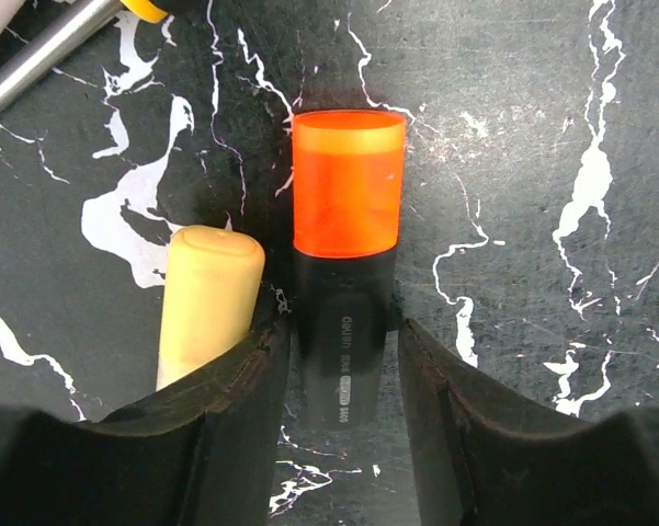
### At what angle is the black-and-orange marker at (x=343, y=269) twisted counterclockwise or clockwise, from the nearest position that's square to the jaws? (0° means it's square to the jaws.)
Clockwise by 1 degree.

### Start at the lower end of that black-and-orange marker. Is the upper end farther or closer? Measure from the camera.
Closer.

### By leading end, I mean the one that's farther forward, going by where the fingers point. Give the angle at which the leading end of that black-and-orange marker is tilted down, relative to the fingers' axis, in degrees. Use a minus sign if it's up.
-71

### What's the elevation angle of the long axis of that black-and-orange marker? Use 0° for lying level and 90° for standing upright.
1 degree.

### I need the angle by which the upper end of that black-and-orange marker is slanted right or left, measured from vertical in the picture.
Right by 1 degree.

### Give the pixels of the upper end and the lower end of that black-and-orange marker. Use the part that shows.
(x=347, y=110) and (x=340, y=429)

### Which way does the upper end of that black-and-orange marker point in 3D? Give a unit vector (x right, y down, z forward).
[0.00, -0.86, -0.52]

